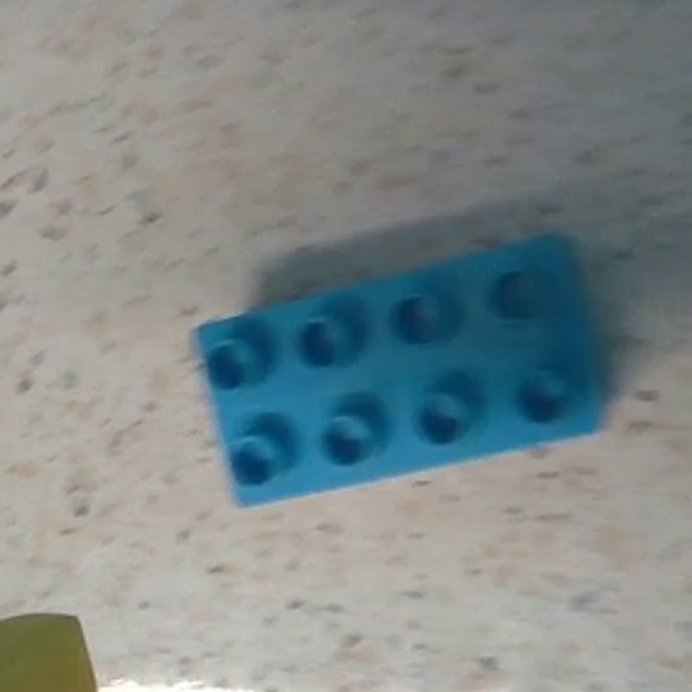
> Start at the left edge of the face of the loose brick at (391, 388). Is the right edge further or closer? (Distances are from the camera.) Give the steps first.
Normal (right, down, forward): (-0.33, 0.08, -0.94)
Result: Closer.
